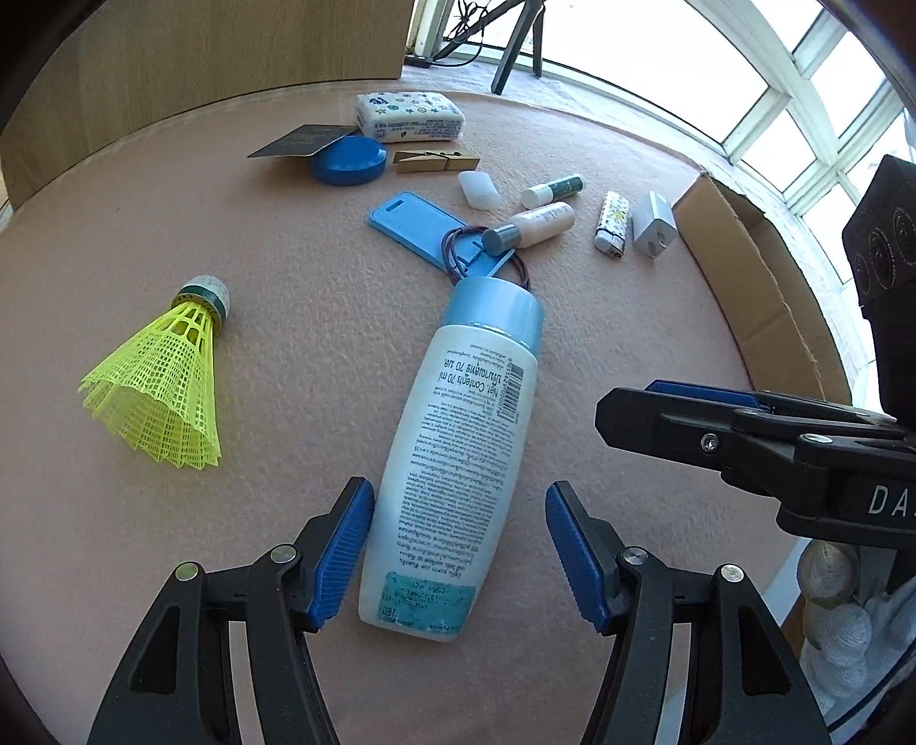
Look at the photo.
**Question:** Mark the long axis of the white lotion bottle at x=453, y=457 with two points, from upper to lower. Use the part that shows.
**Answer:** x=499, y=279 and x=406, y=634

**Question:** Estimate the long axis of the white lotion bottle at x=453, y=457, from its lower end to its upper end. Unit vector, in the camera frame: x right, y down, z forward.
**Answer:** x=0.25, y=-0.90, z=0.35

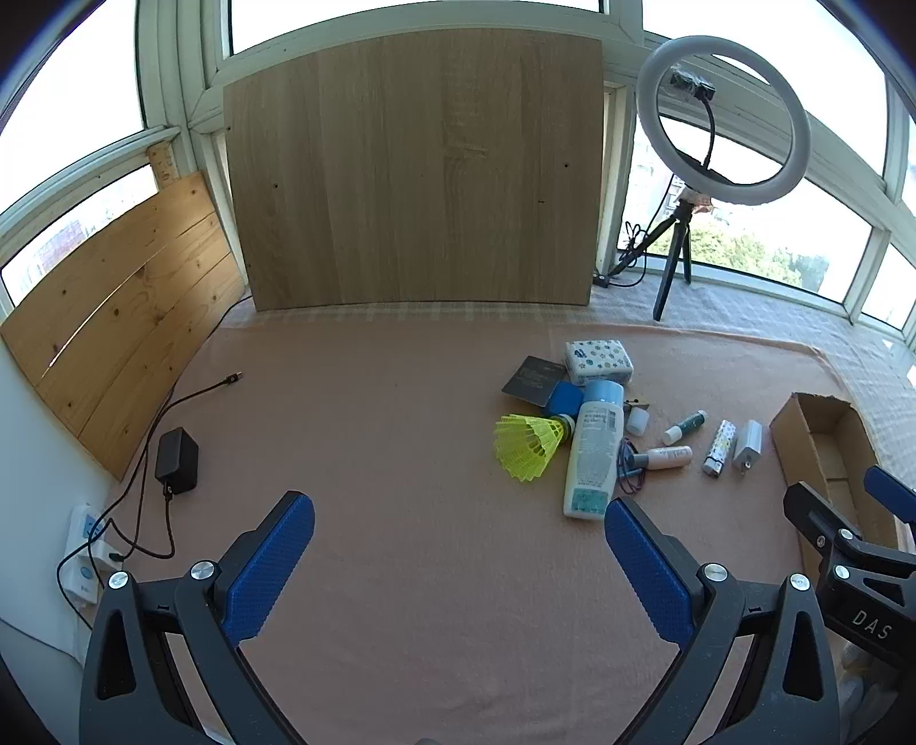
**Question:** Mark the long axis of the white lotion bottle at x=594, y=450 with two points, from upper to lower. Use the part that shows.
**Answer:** x=602, y=380 and x=582, y=519

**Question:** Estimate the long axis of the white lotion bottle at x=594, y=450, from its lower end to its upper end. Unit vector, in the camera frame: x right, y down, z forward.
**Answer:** x=0.31, y=-0.78, z=0.55

